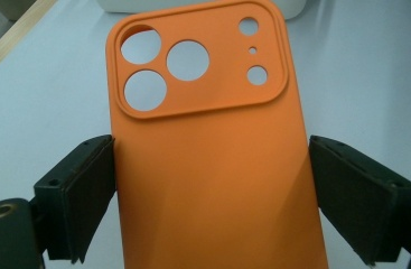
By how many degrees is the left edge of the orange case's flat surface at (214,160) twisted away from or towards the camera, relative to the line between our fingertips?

Away from the camera by 4°.

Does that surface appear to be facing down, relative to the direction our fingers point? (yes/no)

No.

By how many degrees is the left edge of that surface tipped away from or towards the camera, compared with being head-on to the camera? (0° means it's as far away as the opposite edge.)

Towards the camera by 3°.

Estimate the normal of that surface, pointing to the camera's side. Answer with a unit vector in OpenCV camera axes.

[0.02, -0.07, -1.00]

